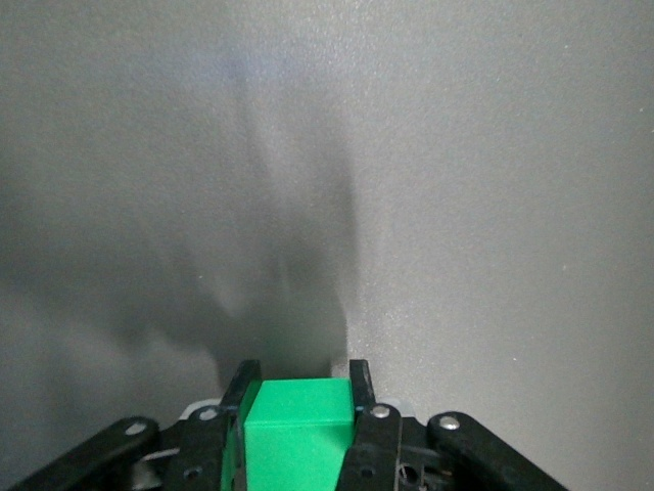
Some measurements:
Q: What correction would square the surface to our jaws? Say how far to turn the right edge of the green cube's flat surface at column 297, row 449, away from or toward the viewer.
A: turn it toward the viewer by 1 degree
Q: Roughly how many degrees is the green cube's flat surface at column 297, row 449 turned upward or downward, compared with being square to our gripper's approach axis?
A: downward by 3 degrees
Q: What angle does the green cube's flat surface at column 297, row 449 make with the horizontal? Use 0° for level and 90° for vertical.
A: 9 degrees
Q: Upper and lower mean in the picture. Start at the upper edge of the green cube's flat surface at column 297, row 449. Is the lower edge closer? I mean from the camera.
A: no
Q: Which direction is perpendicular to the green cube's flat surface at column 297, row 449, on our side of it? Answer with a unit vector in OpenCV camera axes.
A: x=0.00, y=0.13, z=-0.99
